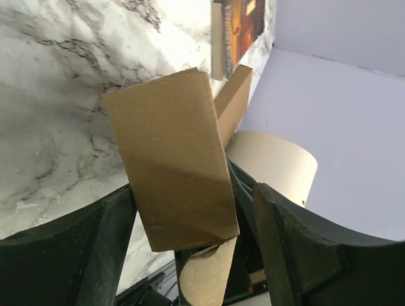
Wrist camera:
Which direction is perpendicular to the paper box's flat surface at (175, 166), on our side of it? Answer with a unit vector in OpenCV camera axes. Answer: [0.00, 0.22, -0.98]
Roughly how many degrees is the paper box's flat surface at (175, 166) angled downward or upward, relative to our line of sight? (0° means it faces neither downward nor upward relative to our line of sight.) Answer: 16° down
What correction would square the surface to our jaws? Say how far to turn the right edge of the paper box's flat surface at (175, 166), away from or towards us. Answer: 0°
